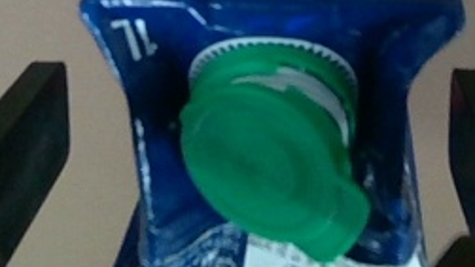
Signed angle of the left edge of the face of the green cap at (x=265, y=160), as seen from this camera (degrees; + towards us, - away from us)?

-11

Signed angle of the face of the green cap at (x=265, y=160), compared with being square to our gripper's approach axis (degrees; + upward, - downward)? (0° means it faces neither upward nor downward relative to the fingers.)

-4

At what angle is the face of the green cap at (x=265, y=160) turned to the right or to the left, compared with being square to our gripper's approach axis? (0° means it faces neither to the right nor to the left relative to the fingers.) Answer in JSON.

{"direction": "left", "degrees": 6}

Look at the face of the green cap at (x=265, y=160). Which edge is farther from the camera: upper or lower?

Lower

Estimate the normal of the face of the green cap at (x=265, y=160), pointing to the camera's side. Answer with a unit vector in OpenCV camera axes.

x=-0.19, y=0.52, z=-0.83

